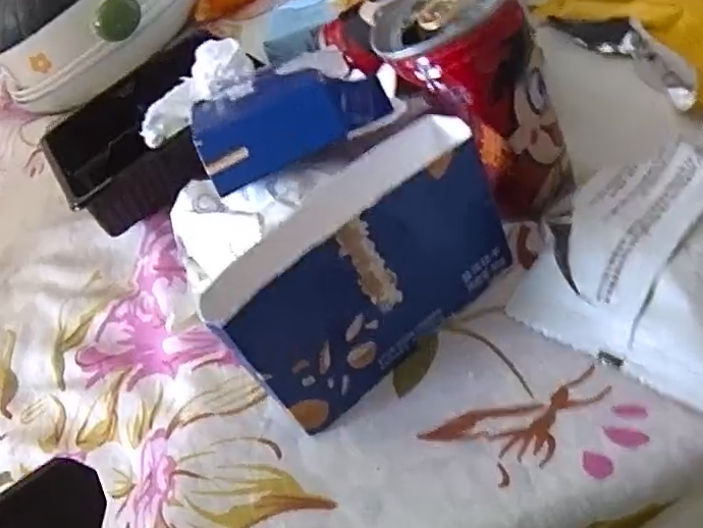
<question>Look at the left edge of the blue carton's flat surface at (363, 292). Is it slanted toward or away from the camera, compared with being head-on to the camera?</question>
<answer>toward the camera</answer>
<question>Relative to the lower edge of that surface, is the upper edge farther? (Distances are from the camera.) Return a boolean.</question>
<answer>false</answer>
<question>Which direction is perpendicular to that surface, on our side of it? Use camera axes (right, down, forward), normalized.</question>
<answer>[0.49, 0.40, -0.78]</answer>
